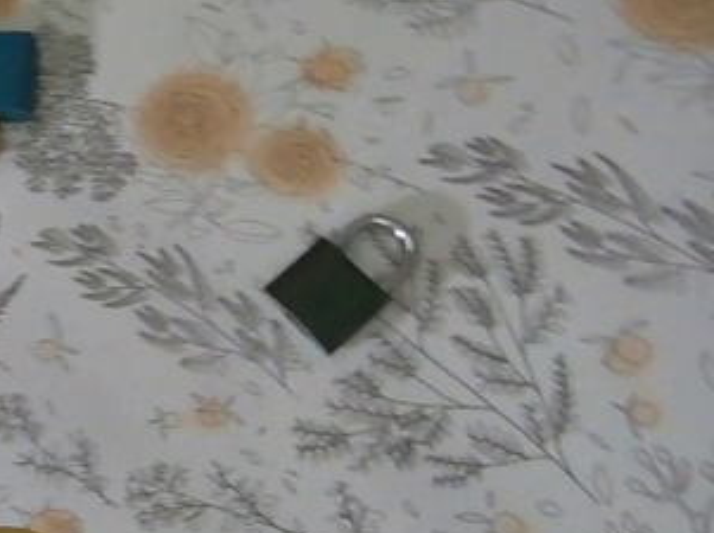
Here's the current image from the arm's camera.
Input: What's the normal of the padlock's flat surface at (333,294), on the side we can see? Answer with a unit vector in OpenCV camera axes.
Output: (0.07, -0.24, -0.97)
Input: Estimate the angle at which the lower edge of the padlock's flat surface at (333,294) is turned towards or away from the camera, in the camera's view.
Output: Towards the camera by 13°.
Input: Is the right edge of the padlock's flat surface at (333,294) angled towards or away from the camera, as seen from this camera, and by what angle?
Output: Away from the camera by 3°.
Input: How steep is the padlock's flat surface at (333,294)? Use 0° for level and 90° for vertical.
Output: 1°.
